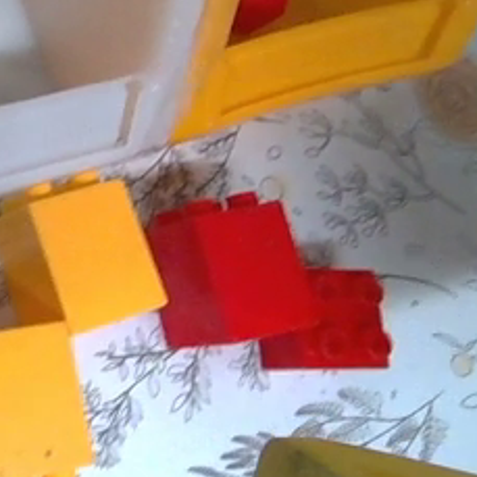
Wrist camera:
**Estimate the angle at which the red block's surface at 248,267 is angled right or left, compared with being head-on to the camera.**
Right by 38°.

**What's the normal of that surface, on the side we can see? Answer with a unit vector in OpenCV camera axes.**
x=0.60, y=-0.19, z=-0.78

